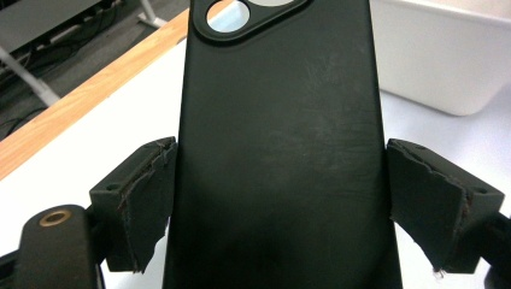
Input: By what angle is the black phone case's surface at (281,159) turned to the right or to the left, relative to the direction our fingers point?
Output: right by 1 deg
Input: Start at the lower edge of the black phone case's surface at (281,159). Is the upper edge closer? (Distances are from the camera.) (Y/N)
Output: N
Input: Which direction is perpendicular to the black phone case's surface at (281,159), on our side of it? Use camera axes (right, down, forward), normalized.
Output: (0.01, -0.21, -0.98)
